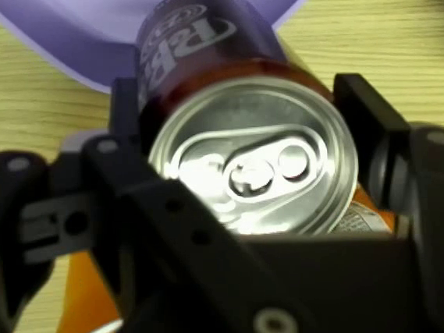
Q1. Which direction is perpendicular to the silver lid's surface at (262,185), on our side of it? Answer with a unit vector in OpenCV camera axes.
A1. [0.19, 0.38, -0.91]

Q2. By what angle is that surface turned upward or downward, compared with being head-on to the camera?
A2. down by 25 degrees

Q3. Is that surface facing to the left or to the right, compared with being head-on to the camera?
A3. right

